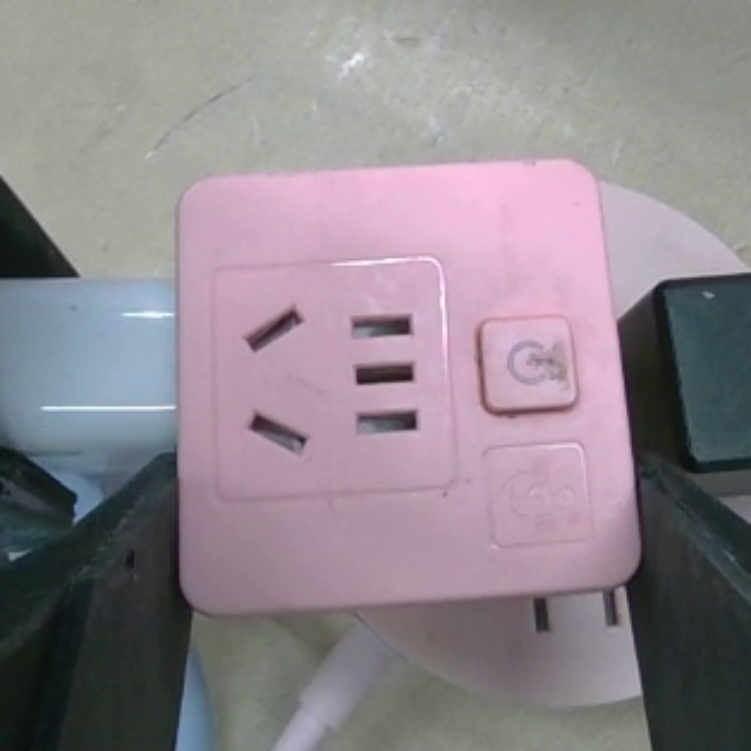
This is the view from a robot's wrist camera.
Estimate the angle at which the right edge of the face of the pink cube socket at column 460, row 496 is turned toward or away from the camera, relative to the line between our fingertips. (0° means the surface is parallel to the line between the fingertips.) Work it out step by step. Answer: Normal (right, down, forward): x=-0.03, y=-0.22, z=-0.98
Line between the fingertips: x=1.00, y=0.00, z=-0.05
Result: 1 deg away from the camera
